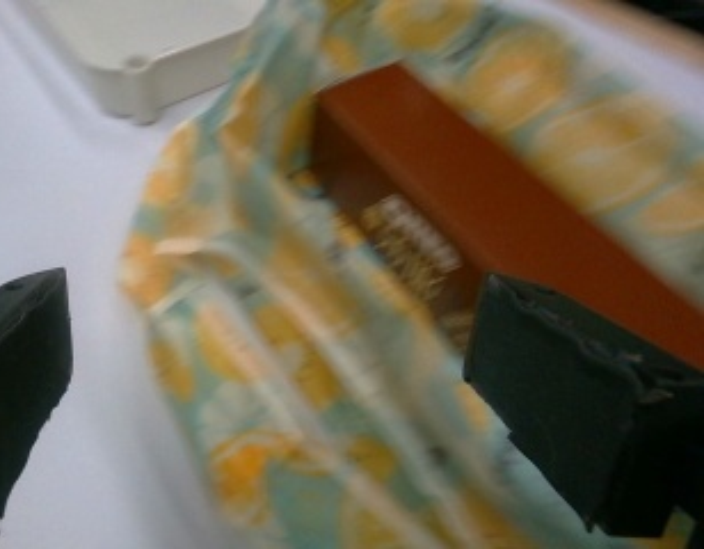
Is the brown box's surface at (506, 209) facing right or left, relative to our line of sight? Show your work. Normal (right, down, forward): x=0.17, y=-0.56, z=-0.81
Result: Right.
